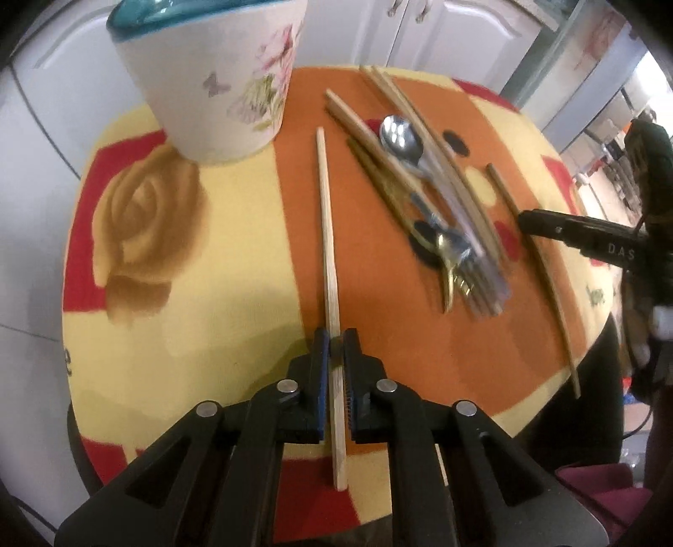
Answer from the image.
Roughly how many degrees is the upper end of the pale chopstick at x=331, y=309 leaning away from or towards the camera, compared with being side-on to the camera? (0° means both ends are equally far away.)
away by 21 deg

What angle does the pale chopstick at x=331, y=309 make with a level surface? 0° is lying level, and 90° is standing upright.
1 deg

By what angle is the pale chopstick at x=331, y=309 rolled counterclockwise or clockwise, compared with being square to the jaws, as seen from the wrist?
counterclockwise by 4 deg

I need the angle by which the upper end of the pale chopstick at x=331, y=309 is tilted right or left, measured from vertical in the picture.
left by 3 deg

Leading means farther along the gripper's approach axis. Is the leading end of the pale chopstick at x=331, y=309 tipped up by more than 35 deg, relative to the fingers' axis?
yes

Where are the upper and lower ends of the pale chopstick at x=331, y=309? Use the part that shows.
x=321, y=127 and x=342, y=490

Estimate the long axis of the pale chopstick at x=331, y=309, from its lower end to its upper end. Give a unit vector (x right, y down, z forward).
(-0.06, -0.94, 0.34)

